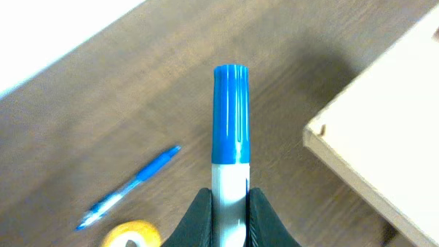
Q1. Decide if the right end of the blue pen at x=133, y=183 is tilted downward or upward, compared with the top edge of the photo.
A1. Up

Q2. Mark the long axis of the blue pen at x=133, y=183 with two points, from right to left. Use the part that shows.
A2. x=180, y=146 and x=75, y=228

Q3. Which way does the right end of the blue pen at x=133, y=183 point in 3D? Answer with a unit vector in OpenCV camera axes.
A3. (0.79, -0.62, 0.03)

